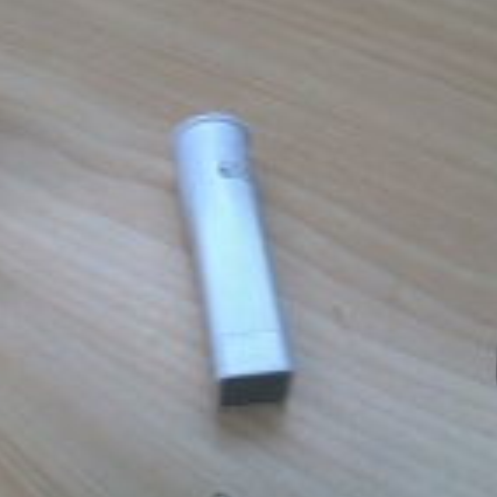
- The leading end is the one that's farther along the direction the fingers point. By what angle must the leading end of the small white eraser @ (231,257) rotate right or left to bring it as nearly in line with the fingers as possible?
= turn it 9° right
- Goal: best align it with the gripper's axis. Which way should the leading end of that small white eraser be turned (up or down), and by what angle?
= turn it 35° down
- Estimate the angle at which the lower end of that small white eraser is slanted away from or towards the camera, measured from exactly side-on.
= 34° towards
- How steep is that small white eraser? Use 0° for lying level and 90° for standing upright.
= 3°
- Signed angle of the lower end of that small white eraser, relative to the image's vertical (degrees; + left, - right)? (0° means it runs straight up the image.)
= -12
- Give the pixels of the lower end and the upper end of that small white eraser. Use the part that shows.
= (261,403) and (202,115)
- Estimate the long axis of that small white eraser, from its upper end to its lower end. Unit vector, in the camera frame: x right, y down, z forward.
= (0.18, 0.82, -0.55)
